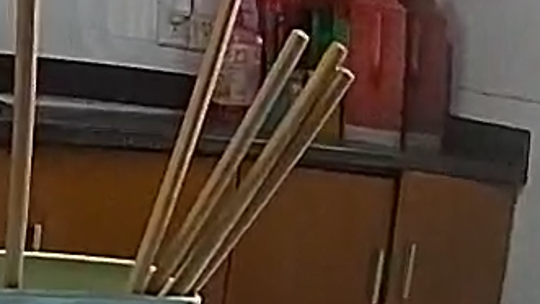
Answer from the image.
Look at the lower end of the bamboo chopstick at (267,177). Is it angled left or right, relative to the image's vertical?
Left.

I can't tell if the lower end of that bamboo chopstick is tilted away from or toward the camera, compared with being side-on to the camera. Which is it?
Away.

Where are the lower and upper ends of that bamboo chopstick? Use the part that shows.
(181,298) and (347,54)

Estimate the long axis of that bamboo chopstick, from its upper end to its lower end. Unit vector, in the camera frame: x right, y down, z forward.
(-0.57, 0.79, 0.21)

